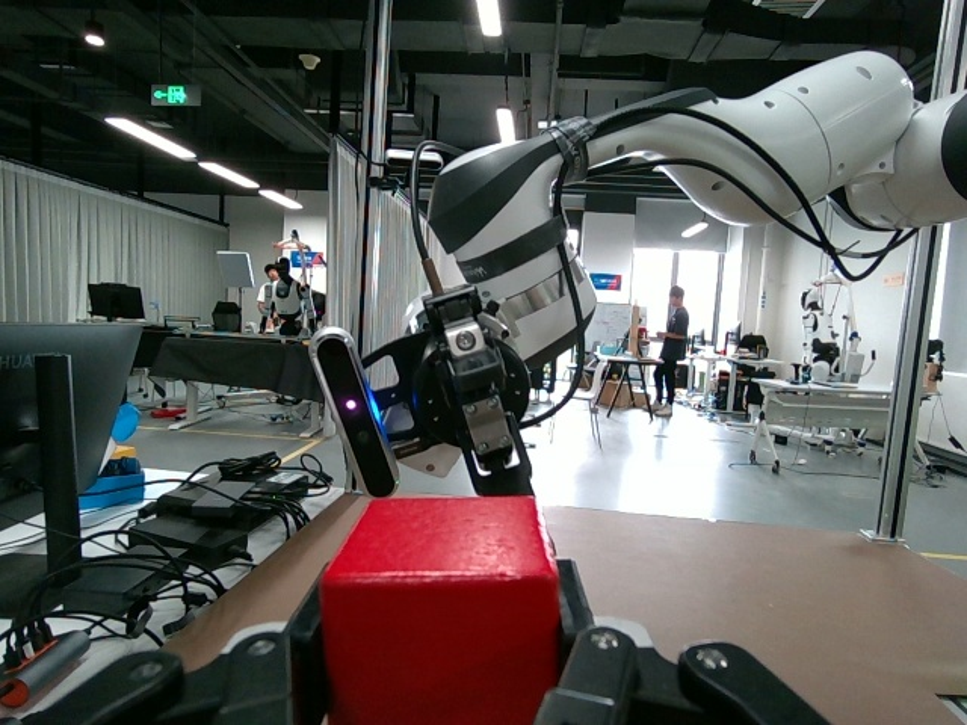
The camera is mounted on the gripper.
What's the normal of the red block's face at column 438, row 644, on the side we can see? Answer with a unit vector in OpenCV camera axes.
x=-0.01, y=0.01, z=-1.00

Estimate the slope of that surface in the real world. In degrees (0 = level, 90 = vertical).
86 deg.

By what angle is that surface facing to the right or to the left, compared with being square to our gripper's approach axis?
0 deg.

